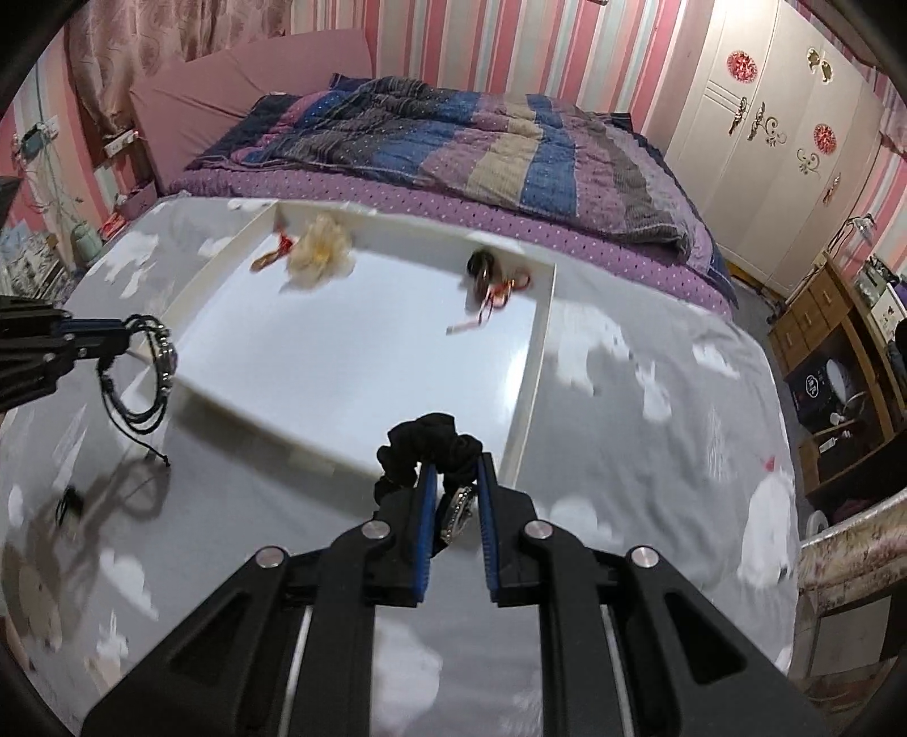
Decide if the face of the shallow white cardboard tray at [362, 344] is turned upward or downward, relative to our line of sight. Up
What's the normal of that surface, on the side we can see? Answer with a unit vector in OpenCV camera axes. (0.11, -0.54, -0.84)
